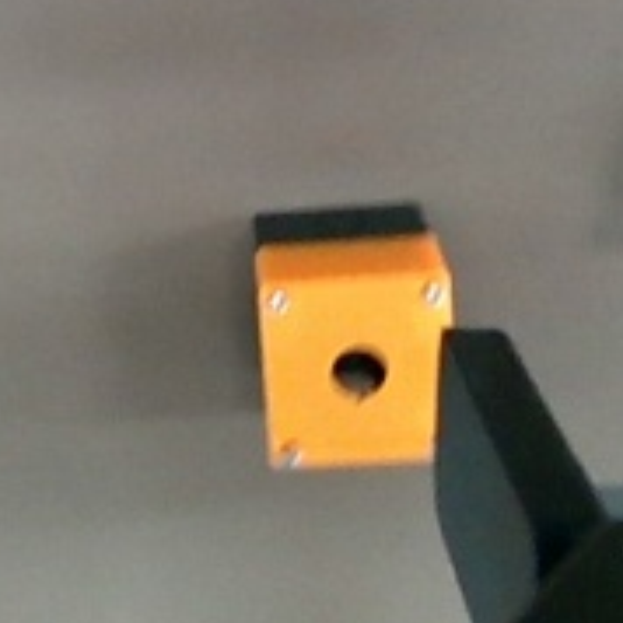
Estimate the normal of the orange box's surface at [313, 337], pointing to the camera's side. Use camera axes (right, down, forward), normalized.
(0.07, 0.48, -0.87)
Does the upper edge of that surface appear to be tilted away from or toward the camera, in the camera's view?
toward the camera
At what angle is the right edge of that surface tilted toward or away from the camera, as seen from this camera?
4 deg away from the camera
